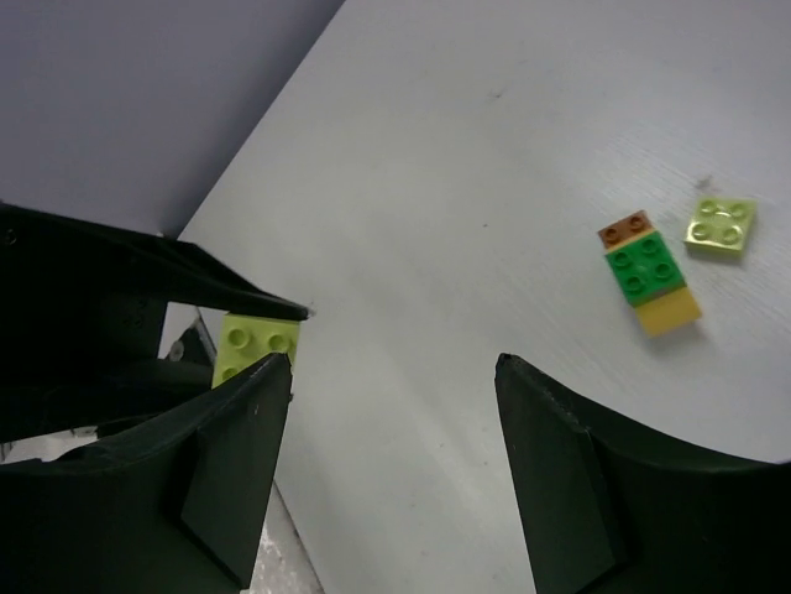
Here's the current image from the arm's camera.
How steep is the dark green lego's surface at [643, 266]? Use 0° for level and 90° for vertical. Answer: 2°
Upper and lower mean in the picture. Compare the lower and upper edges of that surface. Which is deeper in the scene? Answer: upper
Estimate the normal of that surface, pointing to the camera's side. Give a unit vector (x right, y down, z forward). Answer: [-0.55, -0.18, -0.81]
